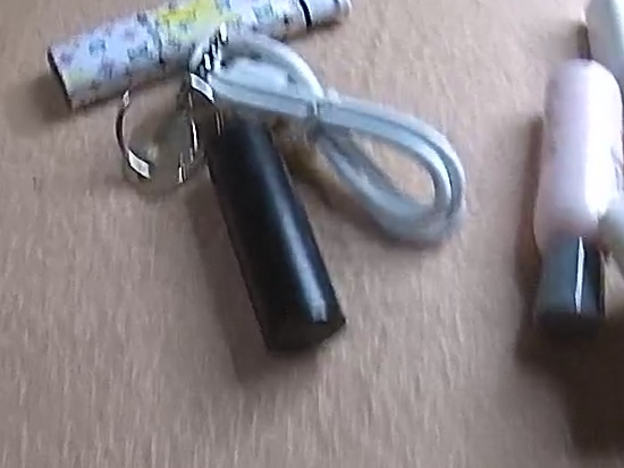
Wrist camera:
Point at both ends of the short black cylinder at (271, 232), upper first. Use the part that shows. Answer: (229, 119) and (312, 347)
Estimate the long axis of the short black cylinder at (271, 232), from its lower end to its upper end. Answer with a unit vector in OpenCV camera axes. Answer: [-0.31, -0.82, 0.48]
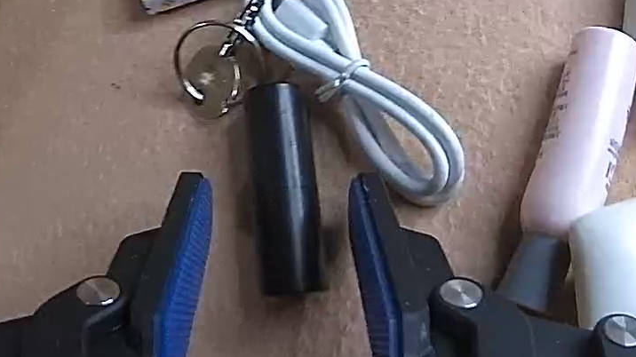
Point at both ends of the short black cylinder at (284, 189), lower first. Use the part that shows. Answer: (296, 294) and (273, 82)
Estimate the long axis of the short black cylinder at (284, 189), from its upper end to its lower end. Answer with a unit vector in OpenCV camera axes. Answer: [0.12, 0.98, -0.15]
